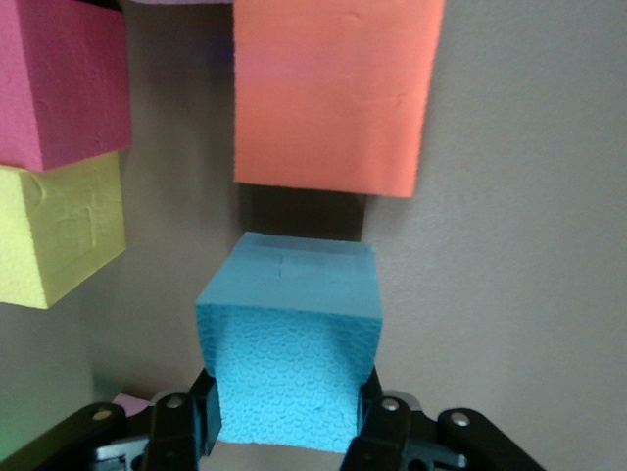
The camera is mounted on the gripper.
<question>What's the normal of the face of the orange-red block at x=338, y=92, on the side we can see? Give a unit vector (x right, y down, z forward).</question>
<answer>(-0.11, 0.37, -0.92)</answer>
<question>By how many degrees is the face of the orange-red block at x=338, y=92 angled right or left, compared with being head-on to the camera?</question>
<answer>3 deg left</answer>
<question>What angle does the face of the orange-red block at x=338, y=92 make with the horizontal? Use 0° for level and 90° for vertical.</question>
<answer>0 deg</answer>
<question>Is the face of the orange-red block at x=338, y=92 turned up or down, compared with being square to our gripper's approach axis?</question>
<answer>Down</answer>
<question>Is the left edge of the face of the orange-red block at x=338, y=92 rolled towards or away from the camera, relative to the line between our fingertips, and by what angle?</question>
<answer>6 deg away</answer>
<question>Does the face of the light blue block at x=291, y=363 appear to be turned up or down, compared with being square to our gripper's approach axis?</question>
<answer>Down</answer>
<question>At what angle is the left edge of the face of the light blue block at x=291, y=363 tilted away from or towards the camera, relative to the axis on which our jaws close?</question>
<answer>4 deg away</answer>
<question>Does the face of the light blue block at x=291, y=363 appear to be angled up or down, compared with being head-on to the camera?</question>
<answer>Down</answer>
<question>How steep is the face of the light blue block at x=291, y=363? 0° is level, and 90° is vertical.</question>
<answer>4 deg</answer>
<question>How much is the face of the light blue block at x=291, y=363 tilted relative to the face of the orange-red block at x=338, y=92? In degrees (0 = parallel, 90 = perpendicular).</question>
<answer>4 deg</answer>
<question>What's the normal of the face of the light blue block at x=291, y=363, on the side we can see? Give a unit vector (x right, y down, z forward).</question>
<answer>(-0.07, 0.32, -0.94)</answer>
